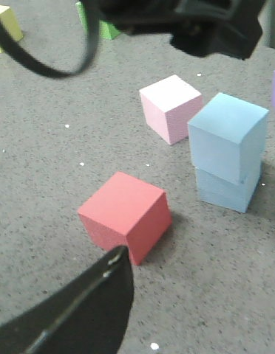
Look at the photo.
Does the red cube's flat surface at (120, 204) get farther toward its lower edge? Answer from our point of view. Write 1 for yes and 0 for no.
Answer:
0
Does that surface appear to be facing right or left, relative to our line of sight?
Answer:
Left
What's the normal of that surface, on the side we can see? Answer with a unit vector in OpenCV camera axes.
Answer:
x=-0.19, y=-0.66, z=-0.72
